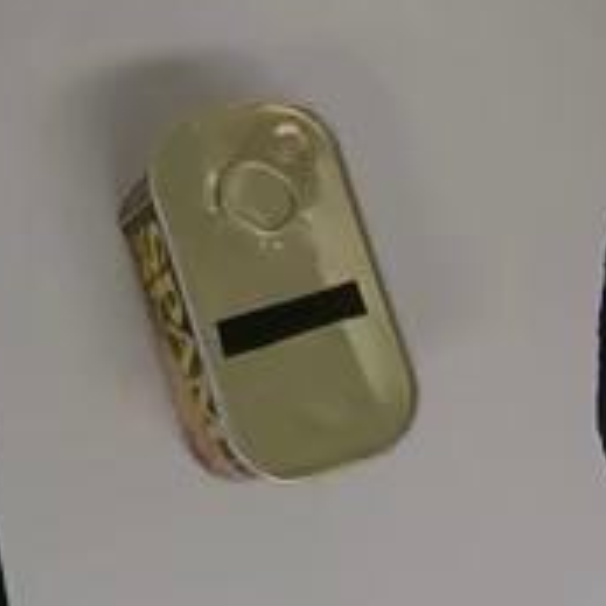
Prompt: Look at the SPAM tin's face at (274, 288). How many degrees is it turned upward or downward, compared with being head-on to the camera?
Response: 10 degrees upward

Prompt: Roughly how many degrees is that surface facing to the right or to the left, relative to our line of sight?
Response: 17 degrees to the right

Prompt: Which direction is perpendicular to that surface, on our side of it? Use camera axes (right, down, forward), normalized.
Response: x=0.32, y=-0.15, z=-0.94

